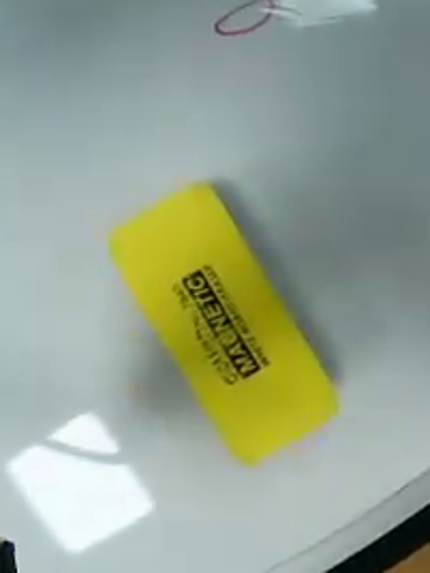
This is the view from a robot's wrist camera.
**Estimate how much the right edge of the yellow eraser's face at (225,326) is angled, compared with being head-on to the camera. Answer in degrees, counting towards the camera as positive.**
-3

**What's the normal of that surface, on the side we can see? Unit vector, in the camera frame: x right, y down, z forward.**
[0.03, -0.11, -0.99]

